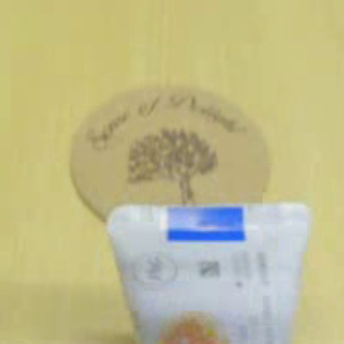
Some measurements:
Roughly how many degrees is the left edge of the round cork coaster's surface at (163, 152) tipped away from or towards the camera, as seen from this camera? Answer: towards by 4°
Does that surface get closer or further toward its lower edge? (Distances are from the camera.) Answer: closer
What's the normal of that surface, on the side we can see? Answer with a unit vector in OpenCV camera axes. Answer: x=0.06, y=-0.60, z=-0.79
